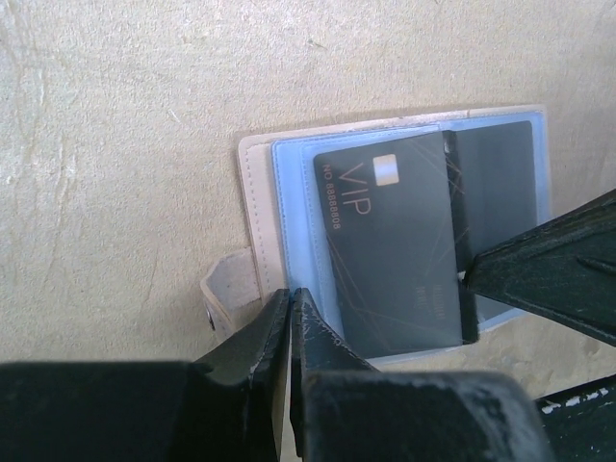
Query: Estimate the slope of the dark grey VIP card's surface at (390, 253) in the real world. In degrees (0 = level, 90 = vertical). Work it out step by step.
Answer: Normal (right, down, forward): (0.14, 0.08, -0.99)
Up: (0.32, 0.10, -0.94)
Result: 11°
